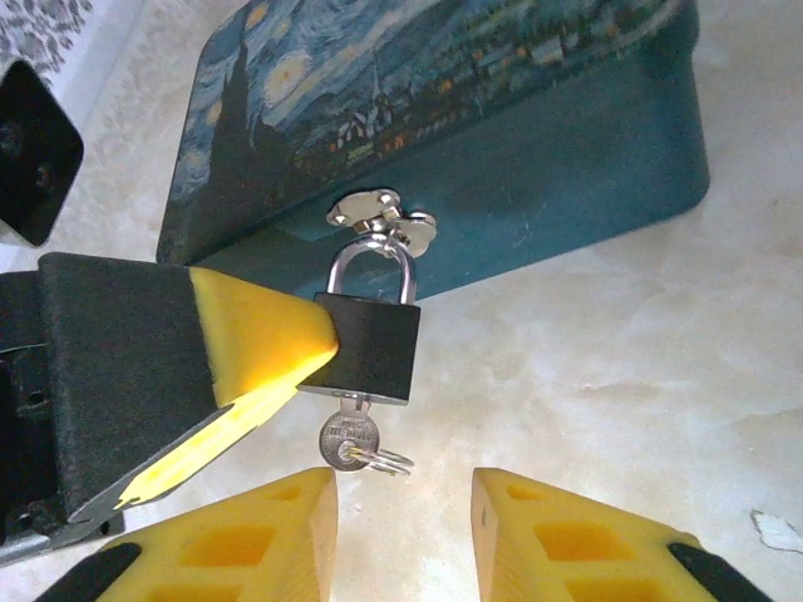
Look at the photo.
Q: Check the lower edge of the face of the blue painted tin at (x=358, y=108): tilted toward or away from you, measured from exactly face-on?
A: toward me
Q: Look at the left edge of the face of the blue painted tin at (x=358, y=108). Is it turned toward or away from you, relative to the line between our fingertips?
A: away from me
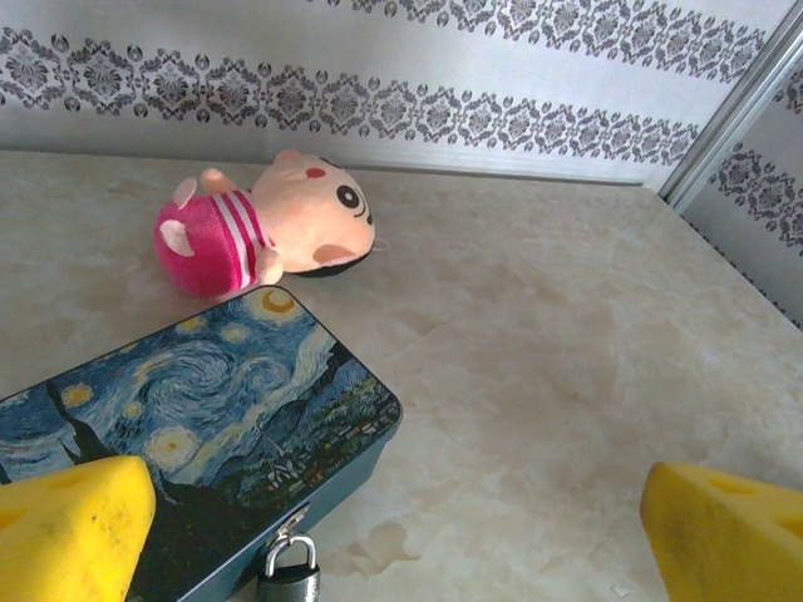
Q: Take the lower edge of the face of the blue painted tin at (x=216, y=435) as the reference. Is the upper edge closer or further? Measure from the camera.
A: further
